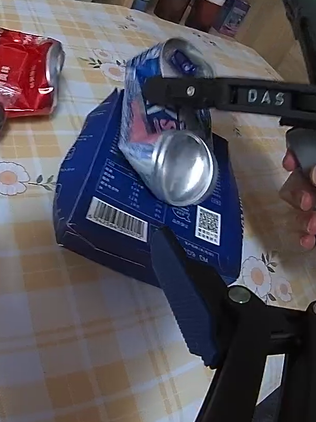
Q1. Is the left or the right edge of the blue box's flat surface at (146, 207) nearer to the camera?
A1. the left edge

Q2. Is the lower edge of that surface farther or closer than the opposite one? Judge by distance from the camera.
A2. closer

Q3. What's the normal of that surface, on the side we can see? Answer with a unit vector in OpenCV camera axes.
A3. [0.50, -0.51, -0.70]

